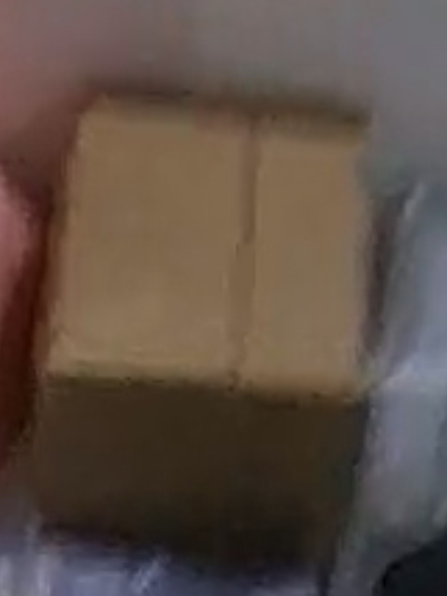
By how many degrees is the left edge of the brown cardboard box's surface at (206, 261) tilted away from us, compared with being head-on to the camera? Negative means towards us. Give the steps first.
Normal (right, down, forward): [0.07, -0.65, -0.75]
Result: -5
